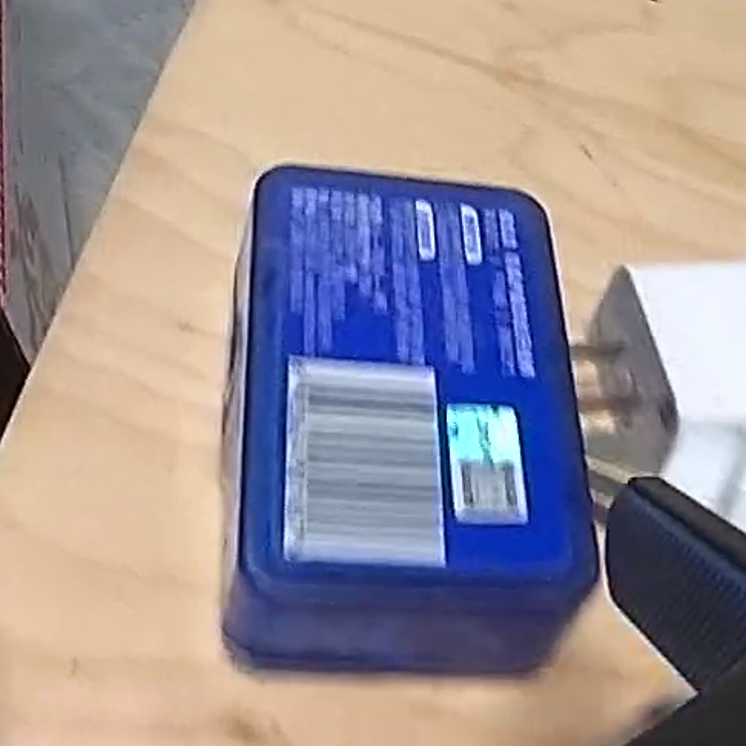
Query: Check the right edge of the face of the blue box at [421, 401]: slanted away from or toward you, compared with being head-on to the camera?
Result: away
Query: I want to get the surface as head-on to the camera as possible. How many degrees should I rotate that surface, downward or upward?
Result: turn it 31 degrees down
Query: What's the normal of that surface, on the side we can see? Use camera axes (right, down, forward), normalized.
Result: (0.18, -0.53, -0.83)
